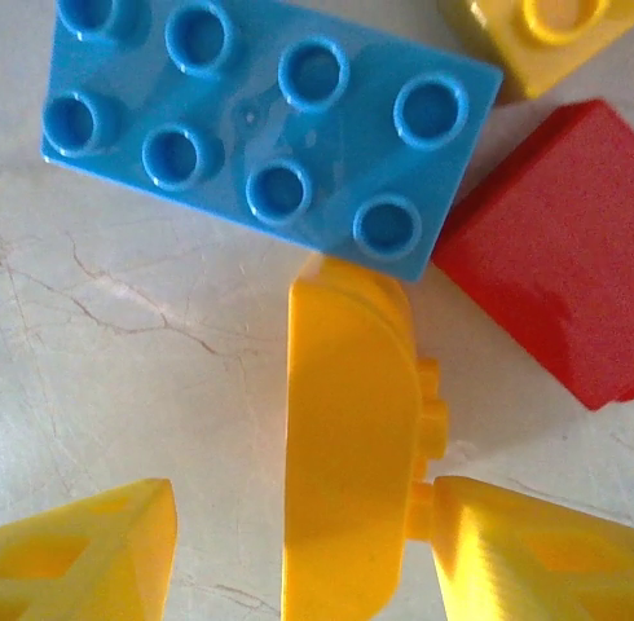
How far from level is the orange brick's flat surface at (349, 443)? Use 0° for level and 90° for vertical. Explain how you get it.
Normal (right, down, forward): [-0.07, 0.32, -0.94]
Up: [-0.12, 0.32, -0.94]
Result: 3°
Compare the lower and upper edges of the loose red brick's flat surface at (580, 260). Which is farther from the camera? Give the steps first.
Normal (right, down, forward): [-0.10, 0.31, -0.95]
Result: the lower edge
